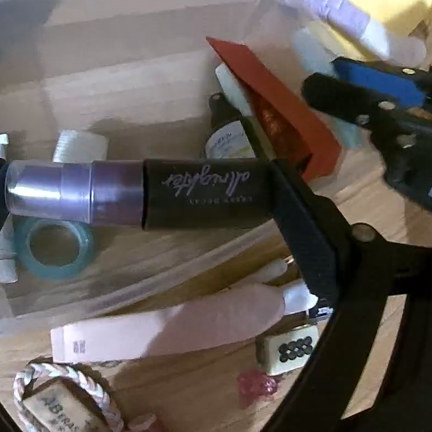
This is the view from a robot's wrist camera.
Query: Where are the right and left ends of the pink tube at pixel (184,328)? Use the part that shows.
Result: (312,287) and (50,344)
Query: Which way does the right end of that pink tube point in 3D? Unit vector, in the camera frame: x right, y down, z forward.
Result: x=0.86, y=-0.11, z=0.50
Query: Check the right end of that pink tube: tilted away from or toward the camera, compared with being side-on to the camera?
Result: away
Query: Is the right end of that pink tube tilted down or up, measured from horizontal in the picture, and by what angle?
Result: 12 degrees up
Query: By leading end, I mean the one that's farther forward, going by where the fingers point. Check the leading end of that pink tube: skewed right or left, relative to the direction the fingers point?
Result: right
